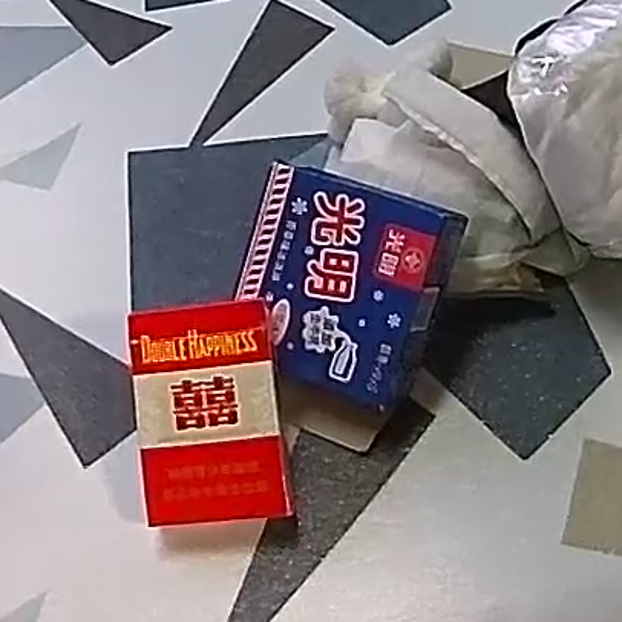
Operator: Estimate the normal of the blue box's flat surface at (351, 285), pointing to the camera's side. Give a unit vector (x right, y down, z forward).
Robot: [-0.41, 0.04, -0.91]
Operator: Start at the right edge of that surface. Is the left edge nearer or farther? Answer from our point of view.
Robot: Farther
